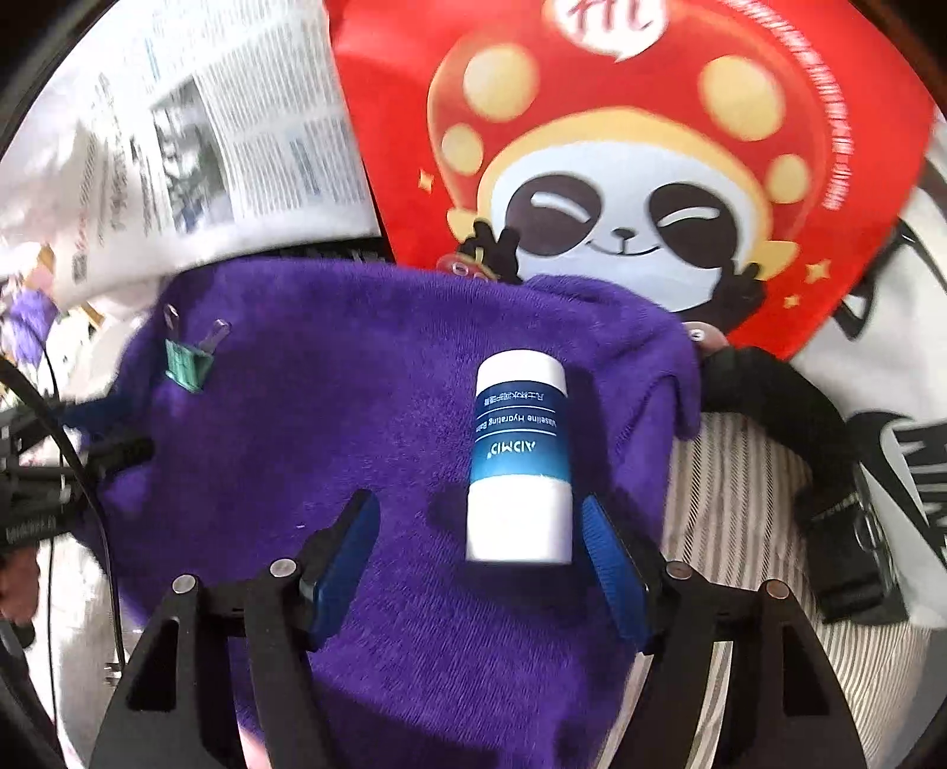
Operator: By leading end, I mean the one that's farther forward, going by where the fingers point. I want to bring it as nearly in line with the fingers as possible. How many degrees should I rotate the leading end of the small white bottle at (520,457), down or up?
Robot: turn it down by 46°
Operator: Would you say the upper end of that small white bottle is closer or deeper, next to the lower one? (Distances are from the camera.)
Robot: deeper
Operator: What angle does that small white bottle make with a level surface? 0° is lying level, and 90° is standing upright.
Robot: 2°
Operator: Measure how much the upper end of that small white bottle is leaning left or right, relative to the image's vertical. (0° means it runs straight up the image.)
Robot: 0°
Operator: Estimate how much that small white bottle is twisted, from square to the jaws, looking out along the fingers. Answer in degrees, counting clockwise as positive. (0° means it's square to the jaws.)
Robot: 3
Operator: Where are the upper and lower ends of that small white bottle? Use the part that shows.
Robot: (519,349) and (519,564)
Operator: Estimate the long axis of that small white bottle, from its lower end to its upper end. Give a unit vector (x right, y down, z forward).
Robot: [0.05, -0.85, 0.52]
